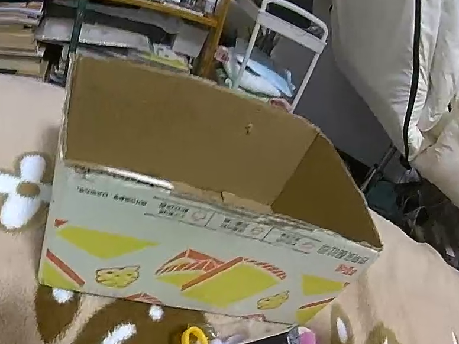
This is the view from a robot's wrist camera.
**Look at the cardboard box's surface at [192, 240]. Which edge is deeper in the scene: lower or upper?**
Lower

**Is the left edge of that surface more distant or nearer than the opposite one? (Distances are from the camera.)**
Nearer

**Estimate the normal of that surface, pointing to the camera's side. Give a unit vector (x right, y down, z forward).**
[0.22, 0.66, -0.72]

